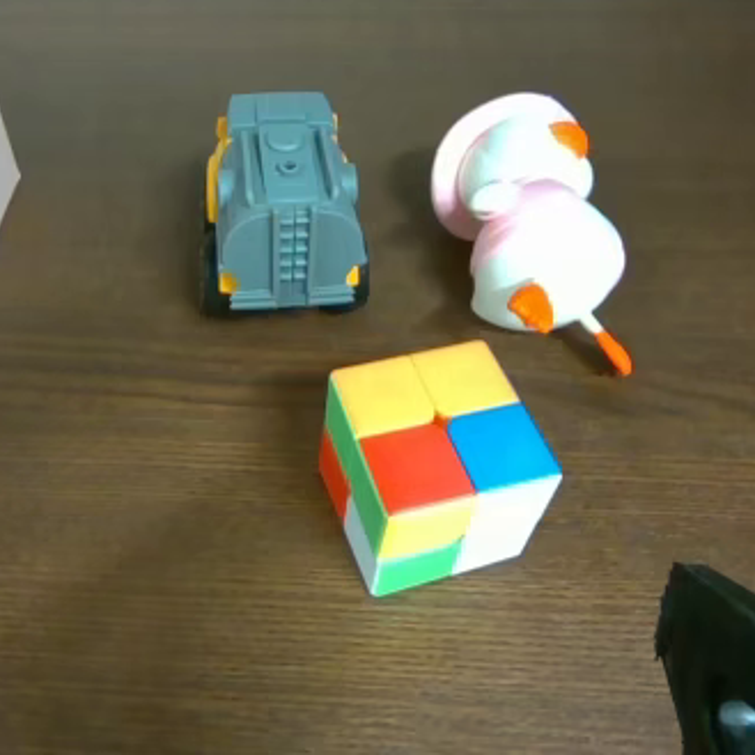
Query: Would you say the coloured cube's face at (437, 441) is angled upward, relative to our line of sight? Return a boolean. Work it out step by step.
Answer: Normal (right, down, forward): [0.10, -0.60, -0.79]
Result: true
